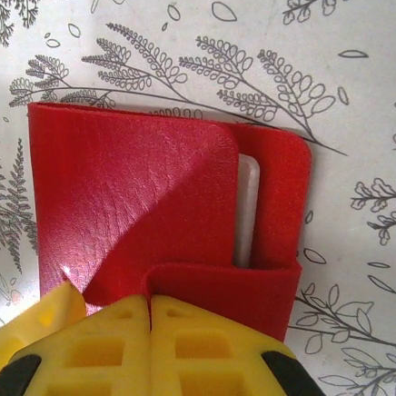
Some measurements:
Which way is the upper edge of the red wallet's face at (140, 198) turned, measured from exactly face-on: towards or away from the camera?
towards
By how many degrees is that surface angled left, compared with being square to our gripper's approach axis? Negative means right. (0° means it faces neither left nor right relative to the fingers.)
33
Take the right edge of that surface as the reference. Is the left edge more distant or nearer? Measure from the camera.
more distant
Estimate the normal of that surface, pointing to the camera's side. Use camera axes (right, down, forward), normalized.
[-0.42, 0.29, -0.86]
